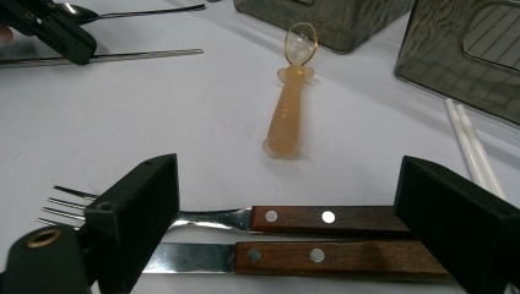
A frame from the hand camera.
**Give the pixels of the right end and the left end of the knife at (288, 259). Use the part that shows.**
(446, 260) and (146, 256)

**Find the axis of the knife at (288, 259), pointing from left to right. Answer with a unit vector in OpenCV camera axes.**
(0.99, -0.05, -0.15)

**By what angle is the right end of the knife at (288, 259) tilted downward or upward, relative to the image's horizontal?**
Downward by 1°.

